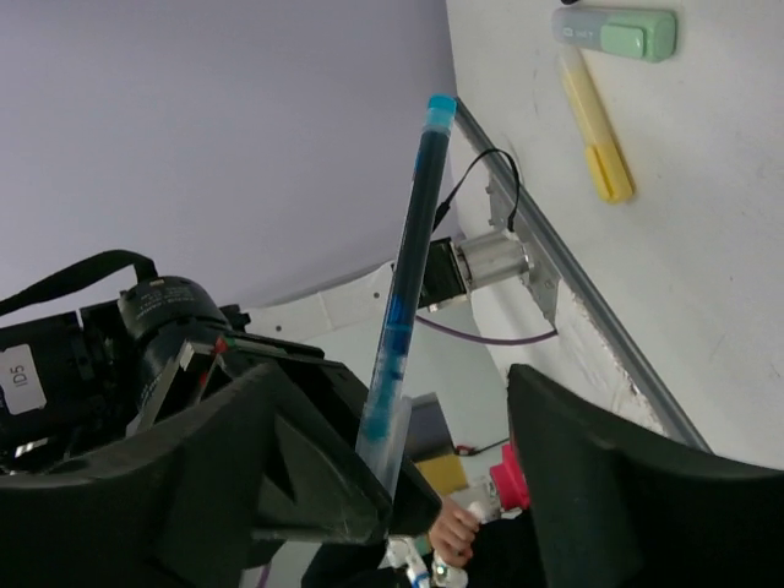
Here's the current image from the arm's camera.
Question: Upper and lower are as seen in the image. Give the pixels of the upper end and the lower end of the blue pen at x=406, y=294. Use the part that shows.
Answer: x=444, y=95 and x=368, y=492

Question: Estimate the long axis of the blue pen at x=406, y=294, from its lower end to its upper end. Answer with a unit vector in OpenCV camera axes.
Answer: [0.19, -0.97, 0.12]

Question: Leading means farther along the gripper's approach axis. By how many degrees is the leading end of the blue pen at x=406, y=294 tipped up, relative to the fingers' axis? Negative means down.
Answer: 35

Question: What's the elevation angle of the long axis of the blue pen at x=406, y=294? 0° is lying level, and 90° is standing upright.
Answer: 30 degrees

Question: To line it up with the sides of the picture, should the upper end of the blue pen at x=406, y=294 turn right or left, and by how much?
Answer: Turn it left by 11 degrees

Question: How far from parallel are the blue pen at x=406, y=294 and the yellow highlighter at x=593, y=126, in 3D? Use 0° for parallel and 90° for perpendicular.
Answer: 25 degrees

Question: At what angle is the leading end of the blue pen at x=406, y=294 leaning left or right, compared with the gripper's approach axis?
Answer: Right by 14 degrees

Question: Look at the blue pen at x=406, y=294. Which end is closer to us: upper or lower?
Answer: Lower

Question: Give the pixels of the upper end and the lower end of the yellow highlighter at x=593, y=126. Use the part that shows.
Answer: x=565, y=46 and x=619, y=203

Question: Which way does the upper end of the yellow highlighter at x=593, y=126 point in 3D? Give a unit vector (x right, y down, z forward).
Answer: [-0.24, -0.96, 0.16]

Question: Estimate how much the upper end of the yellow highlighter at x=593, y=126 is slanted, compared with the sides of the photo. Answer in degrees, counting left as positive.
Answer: 19

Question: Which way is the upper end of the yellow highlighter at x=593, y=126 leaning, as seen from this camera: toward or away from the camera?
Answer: Away

